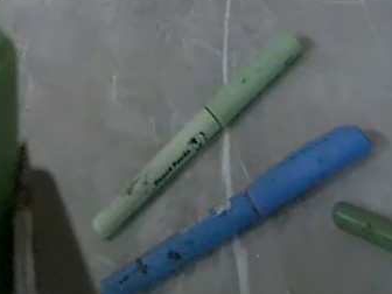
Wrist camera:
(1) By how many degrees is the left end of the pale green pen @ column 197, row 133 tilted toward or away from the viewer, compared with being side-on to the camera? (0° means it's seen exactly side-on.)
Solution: 6 degrees toward the viewer
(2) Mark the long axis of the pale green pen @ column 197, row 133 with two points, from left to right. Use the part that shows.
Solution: column 96, row 232 and column 297, row 36
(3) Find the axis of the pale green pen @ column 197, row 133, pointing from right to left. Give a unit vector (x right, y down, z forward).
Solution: x=-0.74, y=0.66, z=-0.10
